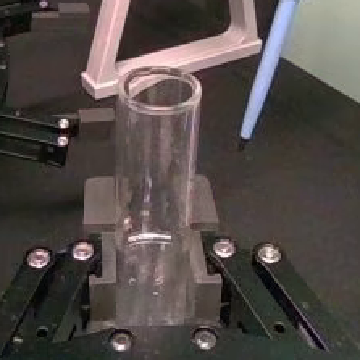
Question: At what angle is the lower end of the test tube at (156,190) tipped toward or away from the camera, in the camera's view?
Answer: Away by 30°

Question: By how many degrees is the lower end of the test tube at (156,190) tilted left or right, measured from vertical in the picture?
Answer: Left by 2°

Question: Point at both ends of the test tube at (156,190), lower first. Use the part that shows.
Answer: (152,327) and (160,67)

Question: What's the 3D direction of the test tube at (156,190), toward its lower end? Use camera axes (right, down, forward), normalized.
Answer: [-0.05, 0.88, 0.47]

